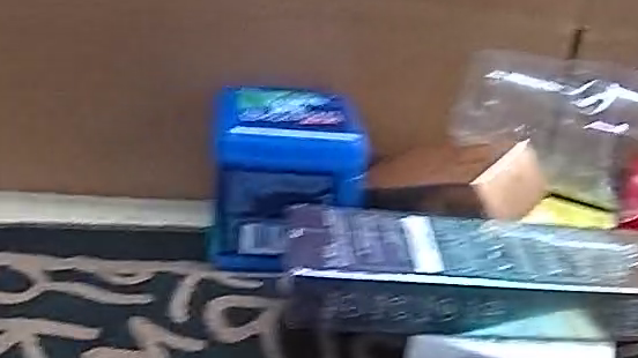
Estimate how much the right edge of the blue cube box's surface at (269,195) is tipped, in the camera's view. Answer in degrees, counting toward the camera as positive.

-3

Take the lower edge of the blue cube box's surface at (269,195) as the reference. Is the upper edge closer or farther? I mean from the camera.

closer

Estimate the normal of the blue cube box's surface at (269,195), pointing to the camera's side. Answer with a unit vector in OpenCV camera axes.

(0.11, 0.41, -0.90)

